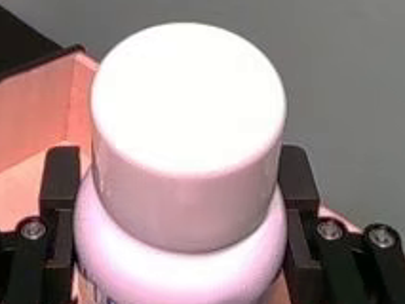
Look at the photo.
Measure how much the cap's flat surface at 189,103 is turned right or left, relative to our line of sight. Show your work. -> Normal (right, down, forward): x=0.04, y=-0.64, z=-0.77
Result: Right by 2°.
